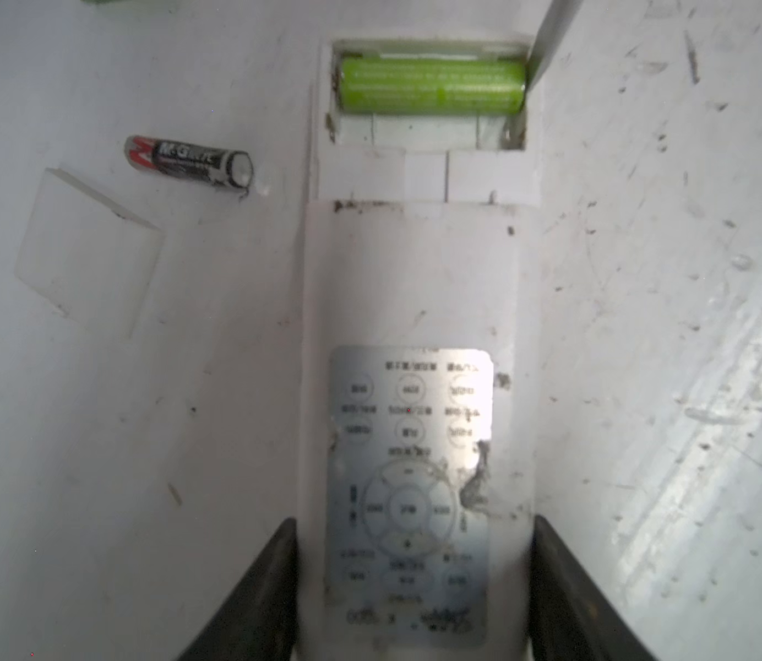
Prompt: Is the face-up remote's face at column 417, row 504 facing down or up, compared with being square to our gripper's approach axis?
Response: up

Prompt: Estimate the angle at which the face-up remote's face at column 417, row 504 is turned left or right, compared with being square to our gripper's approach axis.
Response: left by 3 deg

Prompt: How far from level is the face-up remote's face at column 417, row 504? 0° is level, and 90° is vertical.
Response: 14 deg

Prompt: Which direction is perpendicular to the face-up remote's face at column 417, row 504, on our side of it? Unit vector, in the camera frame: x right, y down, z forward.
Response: x=-0.12, y=0.01, z=-0.99

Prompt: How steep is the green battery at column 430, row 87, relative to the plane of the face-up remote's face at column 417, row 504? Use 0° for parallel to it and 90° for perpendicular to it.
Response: 4 deg

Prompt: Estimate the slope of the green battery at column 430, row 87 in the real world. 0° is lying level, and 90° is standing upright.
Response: 10 deg

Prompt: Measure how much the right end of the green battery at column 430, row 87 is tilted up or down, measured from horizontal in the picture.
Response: 0 deg

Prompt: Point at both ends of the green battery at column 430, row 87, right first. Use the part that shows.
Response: column 525, row 87 and column 337, row 86

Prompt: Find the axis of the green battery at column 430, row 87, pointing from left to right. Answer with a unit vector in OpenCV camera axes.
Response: x=0.98, y=0.07, z=-0.19

